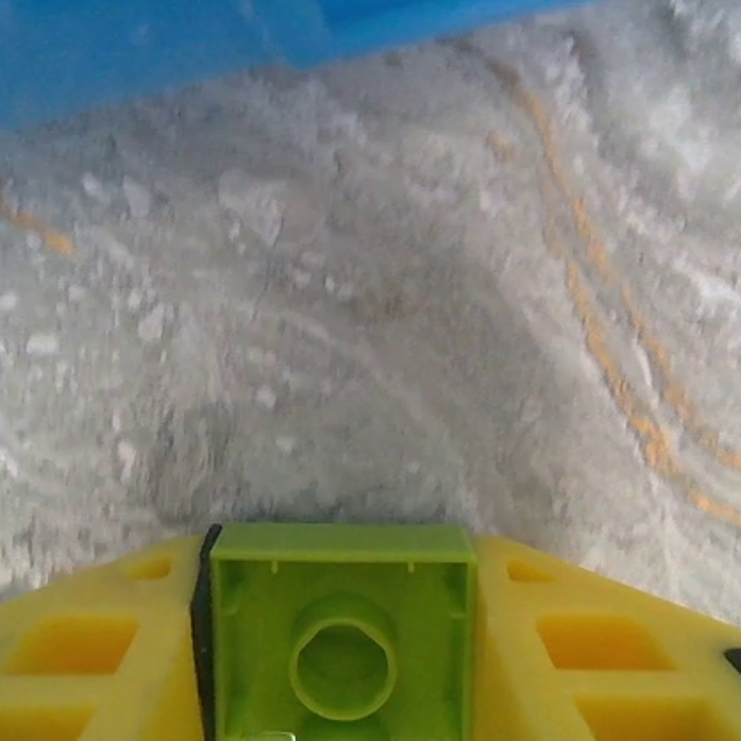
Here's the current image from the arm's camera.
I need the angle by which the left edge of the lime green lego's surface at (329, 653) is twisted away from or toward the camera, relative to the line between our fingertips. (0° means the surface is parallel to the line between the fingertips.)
away by 2 degrees
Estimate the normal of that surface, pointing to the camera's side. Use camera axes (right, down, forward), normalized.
x=0.01, y=0.06, z=-1.00
